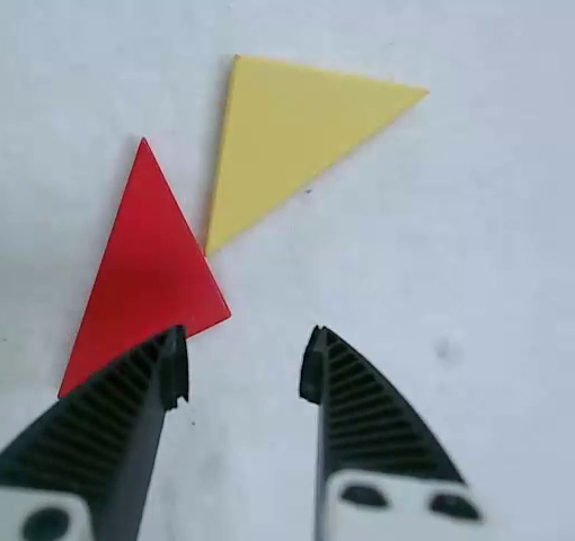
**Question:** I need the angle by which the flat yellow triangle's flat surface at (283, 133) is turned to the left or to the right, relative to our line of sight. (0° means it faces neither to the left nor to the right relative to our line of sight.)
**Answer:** 10° to the right

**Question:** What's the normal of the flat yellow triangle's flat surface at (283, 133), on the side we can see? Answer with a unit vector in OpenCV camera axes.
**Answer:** (0.18, 0.08, -0.98)

